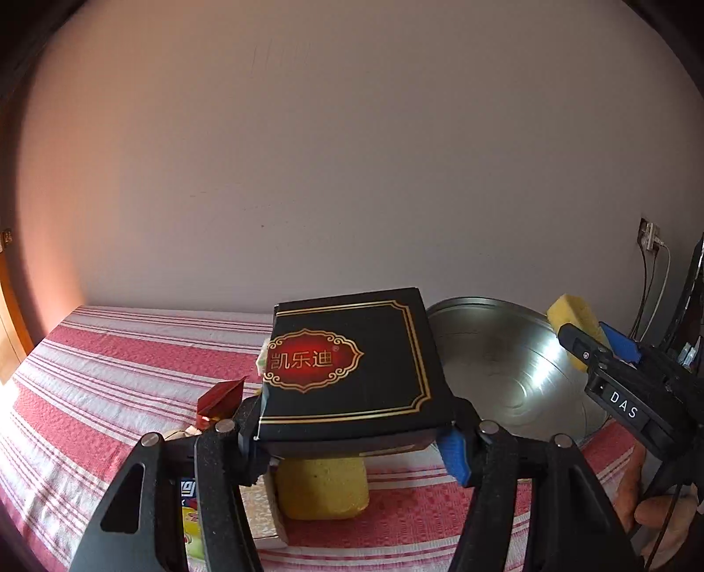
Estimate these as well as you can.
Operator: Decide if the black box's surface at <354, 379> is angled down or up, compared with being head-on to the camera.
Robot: Up.
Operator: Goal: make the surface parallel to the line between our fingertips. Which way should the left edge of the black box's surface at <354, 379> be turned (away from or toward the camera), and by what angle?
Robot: Turn it toward the camera by 4°.
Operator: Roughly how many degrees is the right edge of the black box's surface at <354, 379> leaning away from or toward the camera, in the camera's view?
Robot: Toward by 3°.
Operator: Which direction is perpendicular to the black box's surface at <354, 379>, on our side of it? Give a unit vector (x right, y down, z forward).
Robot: (-0.06, -0.76, -0.65)
